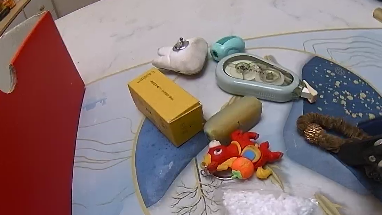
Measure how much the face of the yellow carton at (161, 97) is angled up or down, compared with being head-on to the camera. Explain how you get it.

Normal (right, down, forward): (-0.17, -0.68, -0.71)
Result: up by 47°

